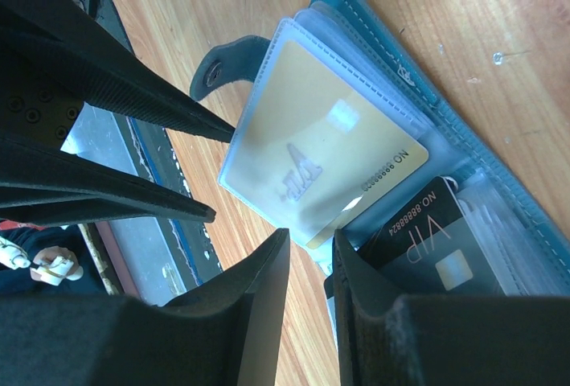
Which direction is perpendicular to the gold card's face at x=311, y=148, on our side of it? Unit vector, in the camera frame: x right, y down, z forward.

x=-0.54, y=0.60, z=-0.59

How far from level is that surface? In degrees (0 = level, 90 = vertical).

22°.

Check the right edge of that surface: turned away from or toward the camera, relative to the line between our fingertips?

Toward the camera.

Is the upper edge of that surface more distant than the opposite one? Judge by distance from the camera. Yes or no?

No.

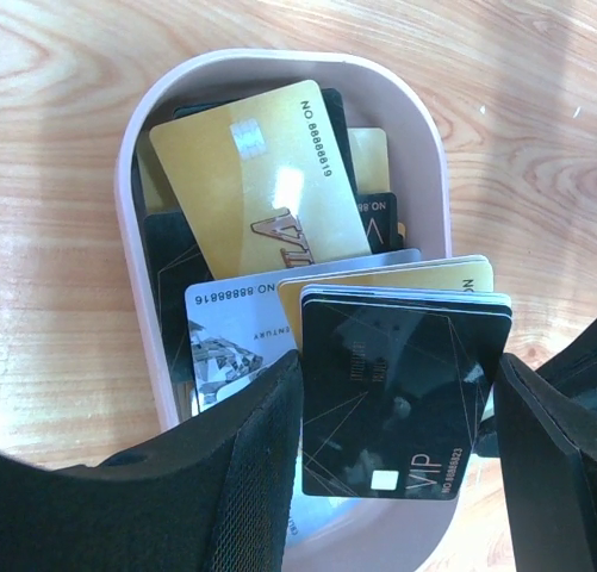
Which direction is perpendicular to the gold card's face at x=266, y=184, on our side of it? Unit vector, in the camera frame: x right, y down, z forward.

x=0.36, y=0.21, z=-0.91

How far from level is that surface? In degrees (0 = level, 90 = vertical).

5°.

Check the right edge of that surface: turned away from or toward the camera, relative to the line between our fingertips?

Away from the camera.

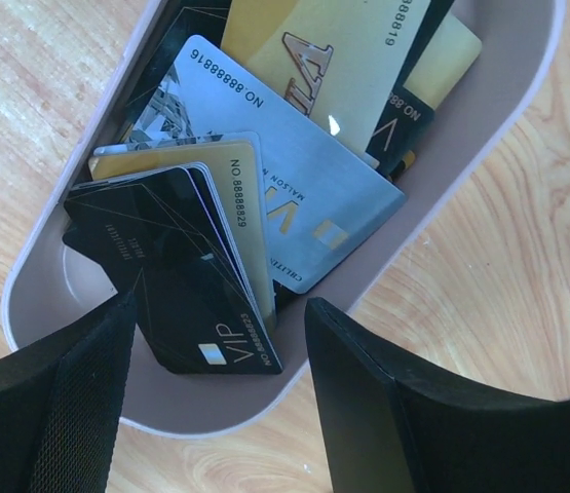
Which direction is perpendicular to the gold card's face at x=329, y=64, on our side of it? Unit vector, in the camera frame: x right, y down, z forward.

x=0.18, y=0.42, z=-0.89

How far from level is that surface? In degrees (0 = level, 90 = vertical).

2°.

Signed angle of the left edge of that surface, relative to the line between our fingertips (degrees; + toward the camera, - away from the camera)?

4

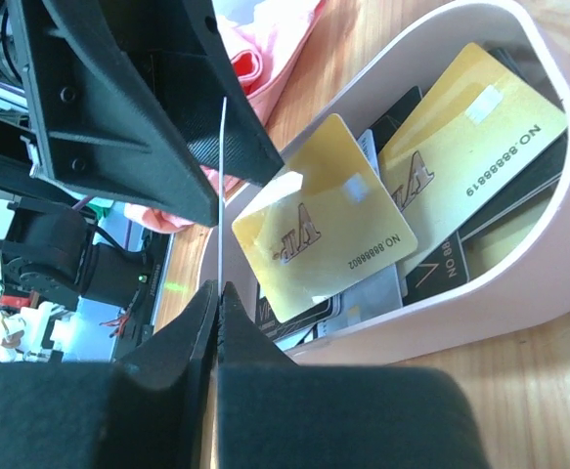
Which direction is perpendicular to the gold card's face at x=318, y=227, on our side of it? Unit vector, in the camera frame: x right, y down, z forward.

x=-0.68, y=0.13, z=-0.72

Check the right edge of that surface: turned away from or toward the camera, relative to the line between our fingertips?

Toward the camera.

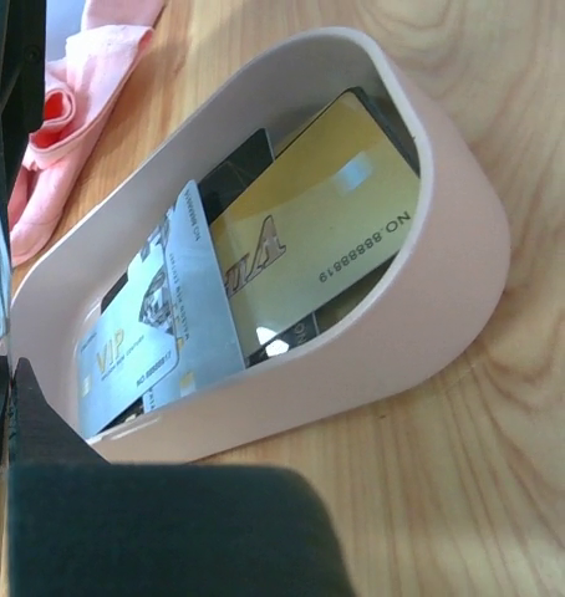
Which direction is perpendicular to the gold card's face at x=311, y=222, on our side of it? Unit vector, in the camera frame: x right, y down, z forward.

x=-0.66, y=-0.30, z=-0.69

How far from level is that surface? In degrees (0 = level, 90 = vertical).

5°.

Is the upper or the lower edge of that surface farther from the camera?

The upper edge.

